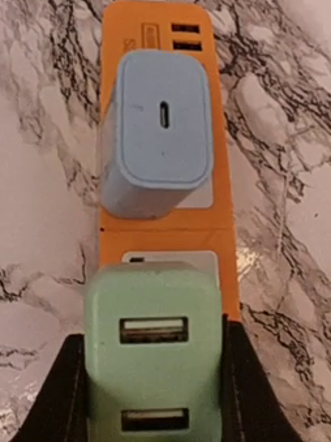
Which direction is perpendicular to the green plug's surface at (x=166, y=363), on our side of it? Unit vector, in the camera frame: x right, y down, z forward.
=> x=0.09, y=-0.10, z=-0.99
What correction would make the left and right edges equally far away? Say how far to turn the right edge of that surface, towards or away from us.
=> turn it towards us by 5 degrees
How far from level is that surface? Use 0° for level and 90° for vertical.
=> 10 degrees
